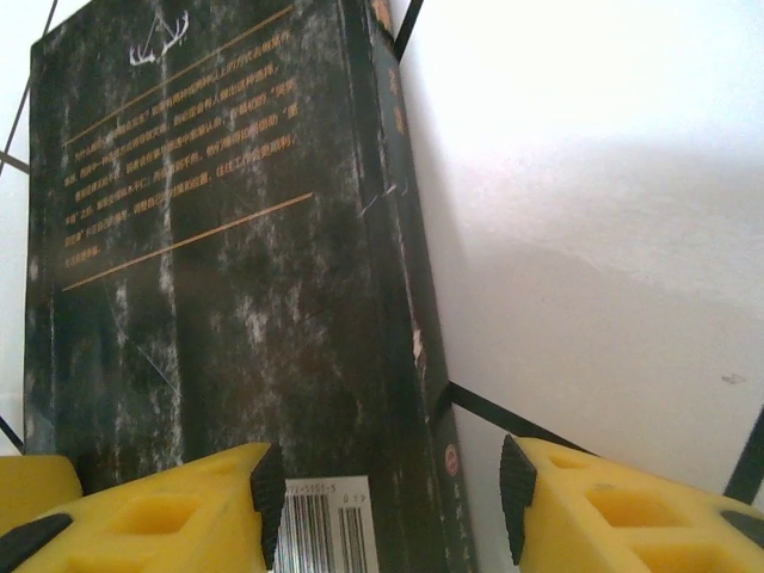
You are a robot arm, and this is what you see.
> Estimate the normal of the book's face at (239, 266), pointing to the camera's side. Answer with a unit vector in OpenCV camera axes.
x=-0.46, y=-0.14, z=-0.88
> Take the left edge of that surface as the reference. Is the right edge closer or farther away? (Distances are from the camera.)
closer
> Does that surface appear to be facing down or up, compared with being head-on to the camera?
up
